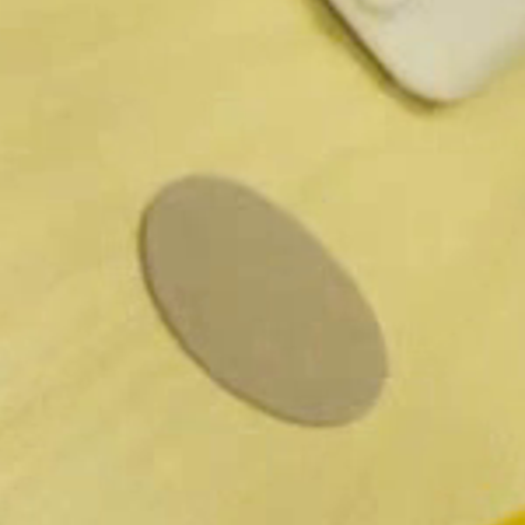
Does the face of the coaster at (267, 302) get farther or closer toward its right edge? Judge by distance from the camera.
Farther.
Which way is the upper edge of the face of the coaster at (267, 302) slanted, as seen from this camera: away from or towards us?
Away.
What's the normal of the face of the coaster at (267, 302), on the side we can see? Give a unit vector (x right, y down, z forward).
x=0.61, y=-0.52, z=-0.60
